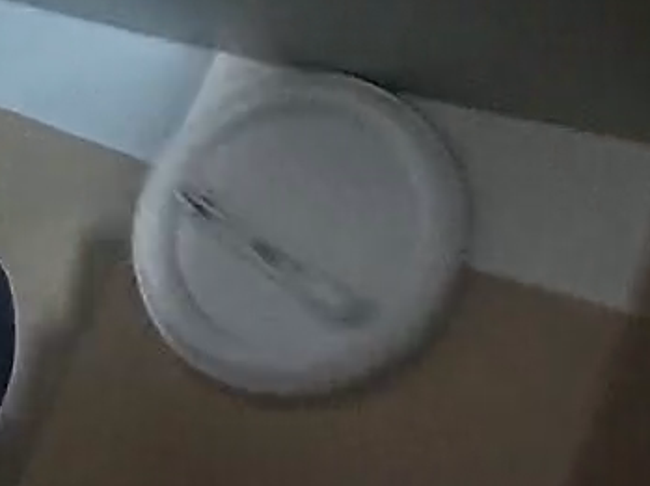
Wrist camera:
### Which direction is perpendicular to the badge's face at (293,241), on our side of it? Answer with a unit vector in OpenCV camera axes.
(-0.24, -0.30, -0.92)

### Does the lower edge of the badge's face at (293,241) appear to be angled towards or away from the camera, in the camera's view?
Towards the camera.

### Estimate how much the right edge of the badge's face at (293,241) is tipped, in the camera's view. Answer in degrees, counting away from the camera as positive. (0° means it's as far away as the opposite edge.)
-16

